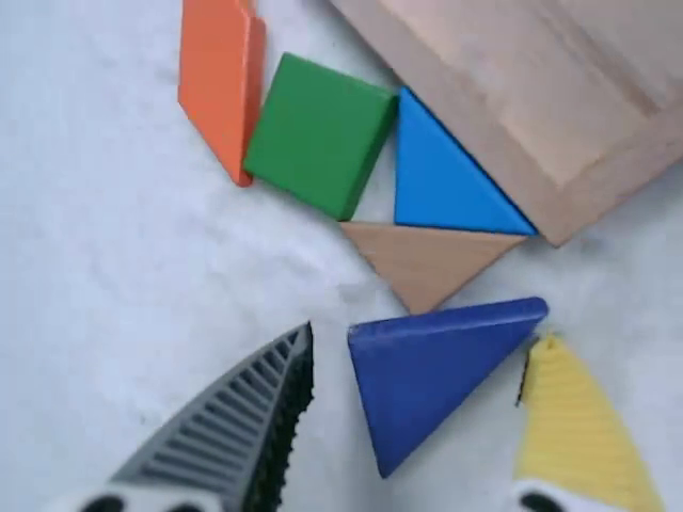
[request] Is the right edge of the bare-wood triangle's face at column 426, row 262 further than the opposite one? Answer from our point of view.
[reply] No.
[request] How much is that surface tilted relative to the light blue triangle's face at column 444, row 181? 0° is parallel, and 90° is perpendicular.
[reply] 7 degrees.
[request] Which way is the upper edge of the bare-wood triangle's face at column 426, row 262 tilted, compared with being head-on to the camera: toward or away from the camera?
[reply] Toward.
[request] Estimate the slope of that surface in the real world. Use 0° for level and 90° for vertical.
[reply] 5 degrees.
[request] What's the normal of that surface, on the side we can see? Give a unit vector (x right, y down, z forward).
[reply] x=-0.42, y=0.21, z=-0.88
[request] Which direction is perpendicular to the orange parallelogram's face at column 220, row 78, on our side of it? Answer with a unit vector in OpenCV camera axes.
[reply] x=-0.50, y=0.15, z=-0.85
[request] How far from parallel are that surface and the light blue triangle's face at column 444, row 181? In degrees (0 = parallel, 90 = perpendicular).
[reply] 9 degrees.
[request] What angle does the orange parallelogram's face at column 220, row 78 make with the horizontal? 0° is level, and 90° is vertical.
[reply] 9 degrees.
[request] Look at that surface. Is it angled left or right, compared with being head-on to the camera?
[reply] Left.
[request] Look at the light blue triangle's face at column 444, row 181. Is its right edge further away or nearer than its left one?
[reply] Nearer.
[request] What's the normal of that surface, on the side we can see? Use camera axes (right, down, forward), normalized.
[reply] x=-0.36, y=0.11, z=-0.93
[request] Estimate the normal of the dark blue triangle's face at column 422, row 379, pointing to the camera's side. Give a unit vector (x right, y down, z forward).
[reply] x=-0.13, y=0.22, z=-0.97
